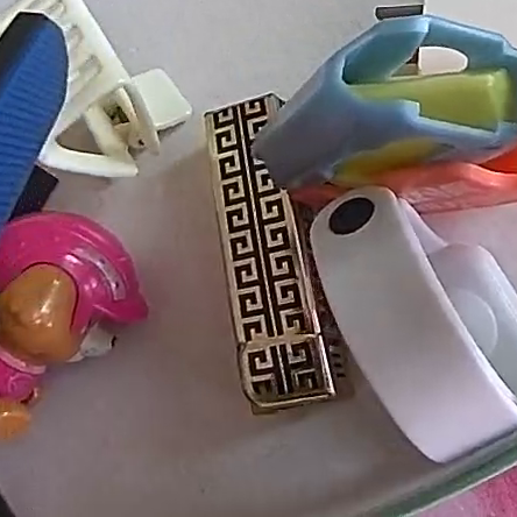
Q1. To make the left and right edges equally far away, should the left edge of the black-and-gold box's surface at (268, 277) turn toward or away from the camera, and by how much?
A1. turn it toward the camera by 22 degrees

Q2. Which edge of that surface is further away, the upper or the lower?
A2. upper

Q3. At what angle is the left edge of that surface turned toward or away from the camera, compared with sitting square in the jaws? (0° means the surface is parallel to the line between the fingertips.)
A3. away by 20 degrees

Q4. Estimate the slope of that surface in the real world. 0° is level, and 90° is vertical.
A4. 1 degree

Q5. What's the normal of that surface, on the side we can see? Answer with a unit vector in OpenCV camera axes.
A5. [-0.39, -0.20, -0.90]

